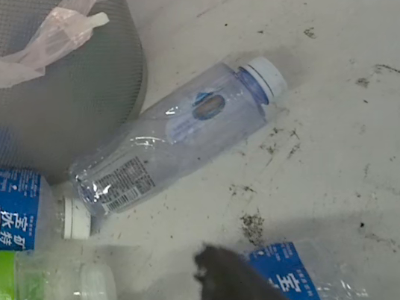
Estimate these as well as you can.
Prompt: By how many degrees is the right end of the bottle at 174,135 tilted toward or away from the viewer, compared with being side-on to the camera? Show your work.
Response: Ends: right 274,66; left 81,200
Axis, left to right (right, down, forward): x=0.80, y=-0.57, z=0.15
Result: away from the viewer by 8 degrees

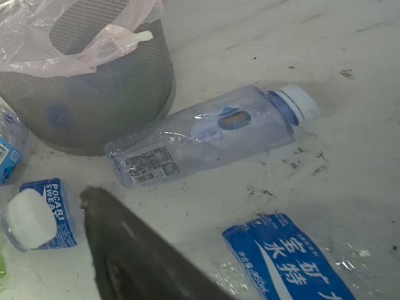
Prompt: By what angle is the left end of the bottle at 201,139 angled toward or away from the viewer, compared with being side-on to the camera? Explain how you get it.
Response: Ends: left 114,171; right 312,98
Axis, right to left (right, down, forward): x=-0.88, y=0.45, z=-0.16
Result: toward the viewer by 11 degrees

